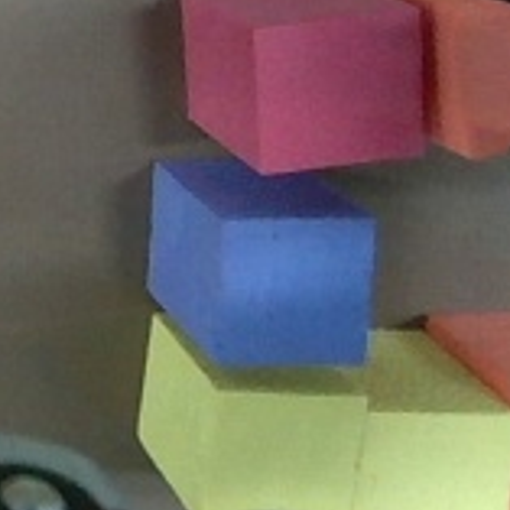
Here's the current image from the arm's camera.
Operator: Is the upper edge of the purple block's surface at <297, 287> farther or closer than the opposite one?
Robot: Closer
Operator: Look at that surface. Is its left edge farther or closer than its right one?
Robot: Closer
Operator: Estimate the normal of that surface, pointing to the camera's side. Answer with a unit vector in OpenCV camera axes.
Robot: (0.40, 0.42, -0.81)
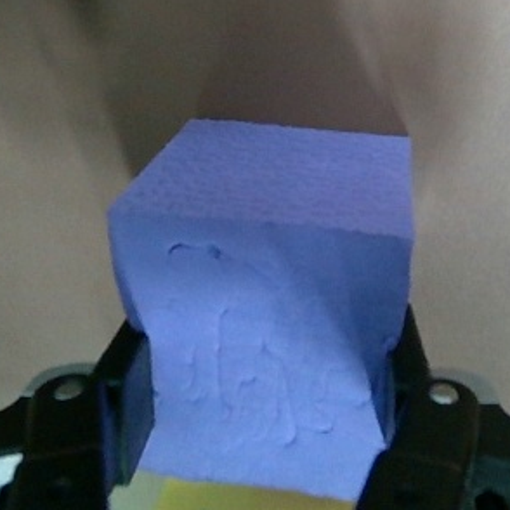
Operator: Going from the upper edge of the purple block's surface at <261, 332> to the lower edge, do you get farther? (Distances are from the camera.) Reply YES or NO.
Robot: YES
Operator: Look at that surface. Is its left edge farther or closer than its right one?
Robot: Farther
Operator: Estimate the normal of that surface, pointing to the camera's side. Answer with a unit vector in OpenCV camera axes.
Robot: (-0.18, 0.49, -0.86)
